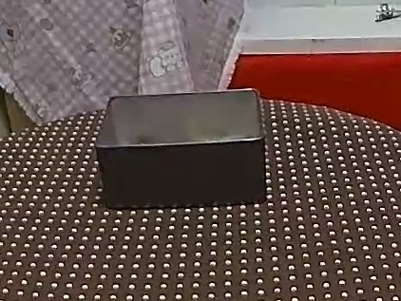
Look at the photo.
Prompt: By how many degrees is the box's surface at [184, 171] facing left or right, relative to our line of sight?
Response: 2° left.

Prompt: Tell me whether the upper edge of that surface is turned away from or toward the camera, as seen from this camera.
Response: Toward.

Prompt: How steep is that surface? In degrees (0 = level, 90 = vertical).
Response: 90°.

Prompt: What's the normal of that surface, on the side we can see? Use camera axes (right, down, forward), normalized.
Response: (0.00, 0.53, -0.85)

